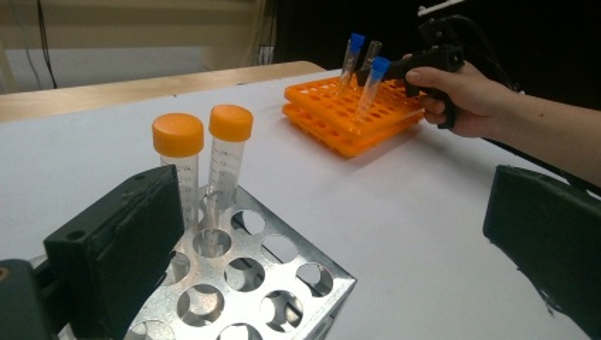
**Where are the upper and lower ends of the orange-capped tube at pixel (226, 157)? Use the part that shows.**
(234, 105) and (219, 209)

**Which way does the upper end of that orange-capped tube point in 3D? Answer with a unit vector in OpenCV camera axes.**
[0.24, -0.81, -0.53]

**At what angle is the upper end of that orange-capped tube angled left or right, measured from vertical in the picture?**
Right by 8 degrees

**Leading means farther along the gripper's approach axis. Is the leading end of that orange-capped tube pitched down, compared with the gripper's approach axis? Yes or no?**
Yes

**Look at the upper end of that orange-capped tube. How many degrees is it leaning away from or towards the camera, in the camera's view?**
Towards by 33 degrees

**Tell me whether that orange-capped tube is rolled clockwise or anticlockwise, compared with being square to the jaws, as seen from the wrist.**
Clockwise

